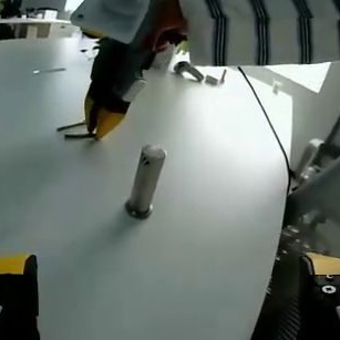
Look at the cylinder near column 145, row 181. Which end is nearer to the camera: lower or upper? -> Upper.
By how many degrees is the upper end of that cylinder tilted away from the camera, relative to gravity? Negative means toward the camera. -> -2
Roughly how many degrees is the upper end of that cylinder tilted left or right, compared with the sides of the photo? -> 16° right.
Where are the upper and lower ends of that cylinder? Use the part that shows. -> column 156, row 146 and column 135, row 217
